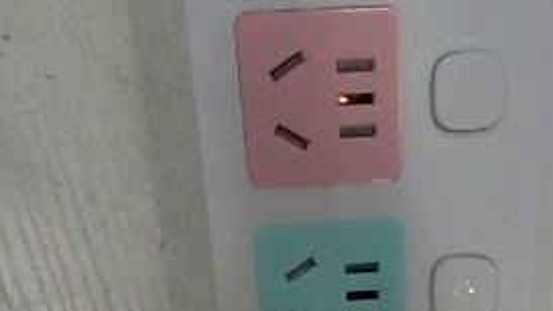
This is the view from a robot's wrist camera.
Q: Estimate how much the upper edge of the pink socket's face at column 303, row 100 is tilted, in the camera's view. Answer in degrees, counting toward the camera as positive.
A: 0
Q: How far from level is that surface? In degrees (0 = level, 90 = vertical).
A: 1°
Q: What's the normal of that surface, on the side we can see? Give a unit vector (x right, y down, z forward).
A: [-0.01, 0.05, -1.00]
